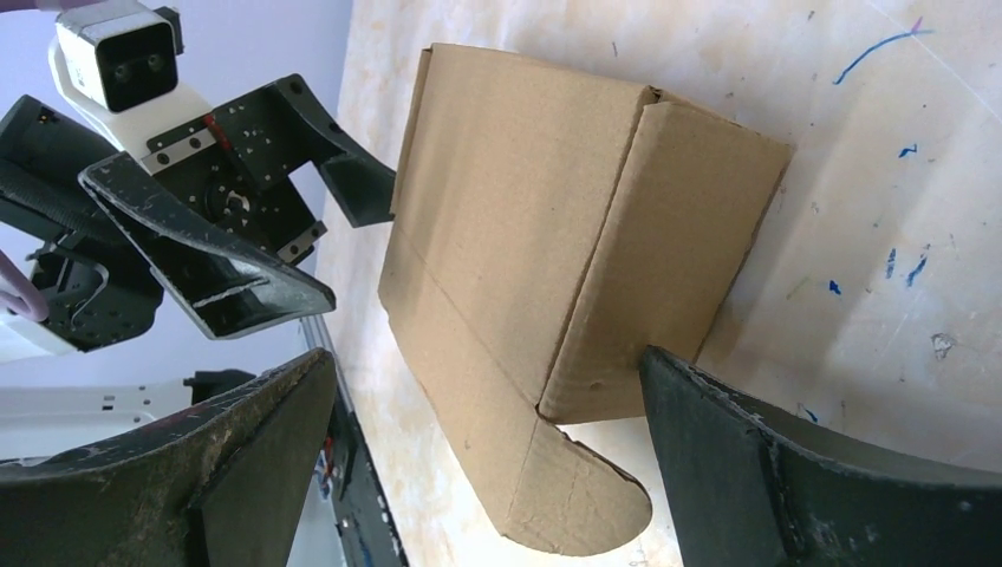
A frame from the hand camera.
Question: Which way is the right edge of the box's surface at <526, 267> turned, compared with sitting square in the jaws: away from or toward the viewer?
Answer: Toward.

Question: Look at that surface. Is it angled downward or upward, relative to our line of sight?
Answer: Up.

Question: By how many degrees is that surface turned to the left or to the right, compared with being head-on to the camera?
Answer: 57° left.

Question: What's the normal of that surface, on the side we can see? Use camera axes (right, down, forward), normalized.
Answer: x=-0.86, y=-0.08, z=-0.51

